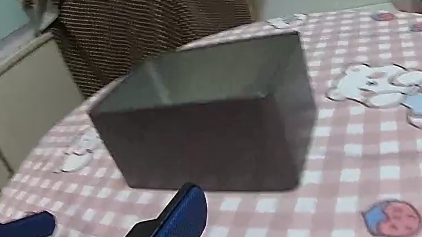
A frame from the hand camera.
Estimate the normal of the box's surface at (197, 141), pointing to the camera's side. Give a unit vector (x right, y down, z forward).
x=-0.38, y=0.56, z=-0.74

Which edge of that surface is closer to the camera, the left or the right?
the right edge

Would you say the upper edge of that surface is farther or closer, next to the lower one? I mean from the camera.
closer

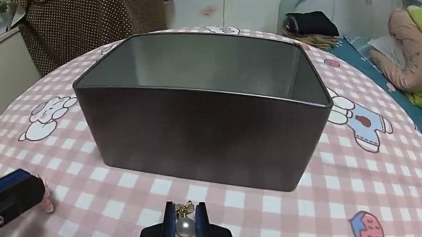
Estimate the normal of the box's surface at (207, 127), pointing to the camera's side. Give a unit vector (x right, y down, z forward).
x=-0.14, y=0.61, z=-0.78

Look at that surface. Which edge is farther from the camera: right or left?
the left edge

